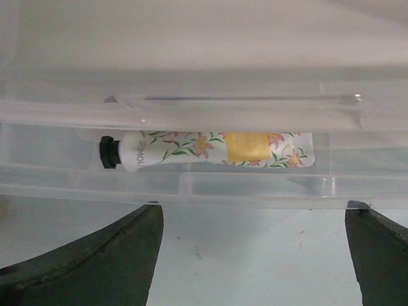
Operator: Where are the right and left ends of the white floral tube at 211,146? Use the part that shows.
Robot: 314,147 and 100,146
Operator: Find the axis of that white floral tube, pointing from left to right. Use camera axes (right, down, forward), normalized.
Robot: (0.99, 0.00, -0.11)
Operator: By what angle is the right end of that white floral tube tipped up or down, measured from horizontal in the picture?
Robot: 0 deg.
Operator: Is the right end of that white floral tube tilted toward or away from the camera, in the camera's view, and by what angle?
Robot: 6 deg toward.
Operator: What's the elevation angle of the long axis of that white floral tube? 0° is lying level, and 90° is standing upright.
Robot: 6 deg.
